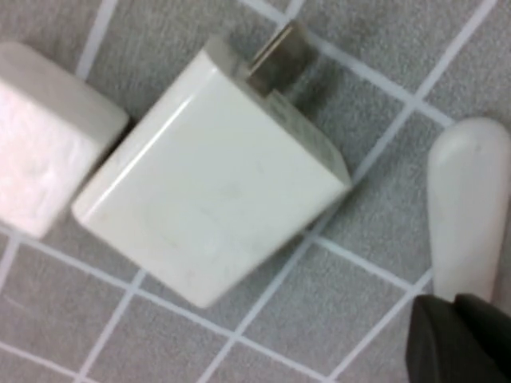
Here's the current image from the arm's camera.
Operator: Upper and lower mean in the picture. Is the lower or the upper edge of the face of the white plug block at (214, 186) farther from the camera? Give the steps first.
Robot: Normal (right, down, forward): [-0.04, 0.44, -0.90]
Result: lower
